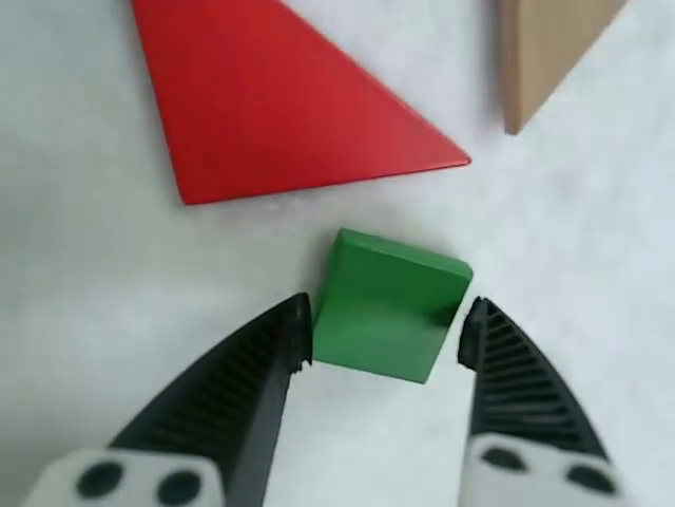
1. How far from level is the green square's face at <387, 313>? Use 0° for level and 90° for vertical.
8°
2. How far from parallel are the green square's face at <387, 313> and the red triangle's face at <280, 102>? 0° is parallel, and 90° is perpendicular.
9°
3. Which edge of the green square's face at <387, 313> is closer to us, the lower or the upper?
the upper edge
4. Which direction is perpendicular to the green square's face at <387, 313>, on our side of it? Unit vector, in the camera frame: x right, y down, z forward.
[-0.02, 0.44, -0.90]
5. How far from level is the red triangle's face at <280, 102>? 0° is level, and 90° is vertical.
1°
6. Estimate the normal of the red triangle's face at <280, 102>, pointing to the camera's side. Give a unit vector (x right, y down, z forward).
[-0.04, 0.28, -0.96]
